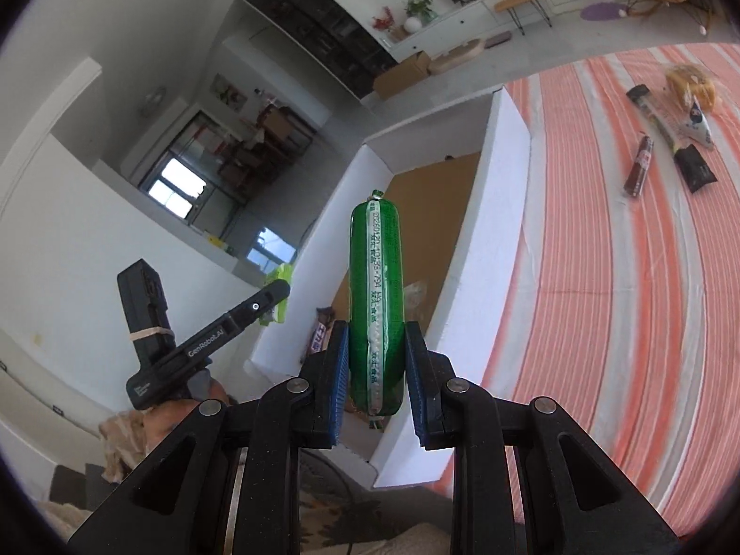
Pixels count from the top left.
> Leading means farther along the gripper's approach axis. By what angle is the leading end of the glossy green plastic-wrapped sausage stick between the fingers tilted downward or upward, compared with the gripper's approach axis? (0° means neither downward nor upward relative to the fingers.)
Up by 55 degrees
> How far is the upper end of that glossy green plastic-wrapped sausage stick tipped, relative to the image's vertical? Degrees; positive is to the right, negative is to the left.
0
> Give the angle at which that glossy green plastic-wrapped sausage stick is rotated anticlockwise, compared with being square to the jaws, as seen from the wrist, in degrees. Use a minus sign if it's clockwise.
0
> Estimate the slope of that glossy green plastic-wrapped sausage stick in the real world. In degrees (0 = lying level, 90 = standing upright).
17 degrees
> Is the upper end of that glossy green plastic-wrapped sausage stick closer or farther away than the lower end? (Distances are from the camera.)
Farther away
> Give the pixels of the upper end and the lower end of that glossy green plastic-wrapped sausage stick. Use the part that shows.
(376, 190) and (376, 417)
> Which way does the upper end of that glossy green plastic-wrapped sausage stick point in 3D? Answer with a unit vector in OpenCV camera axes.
x=0.00, y=-0.96, z=0.28
